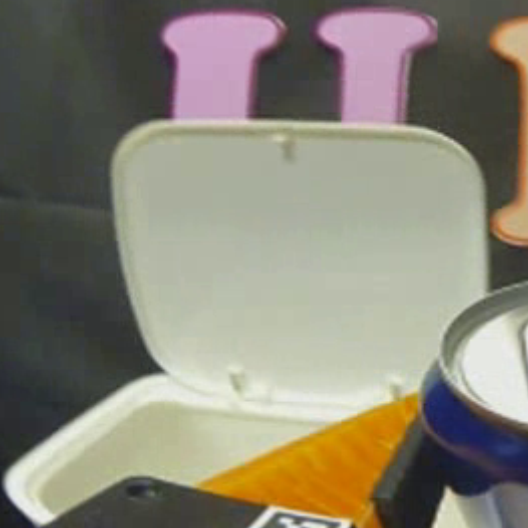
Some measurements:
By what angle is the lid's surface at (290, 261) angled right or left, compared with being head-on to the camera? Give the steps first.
Normal (right, down, forward): (-0.32, 0.40, -0.86)
Result: 18° left.

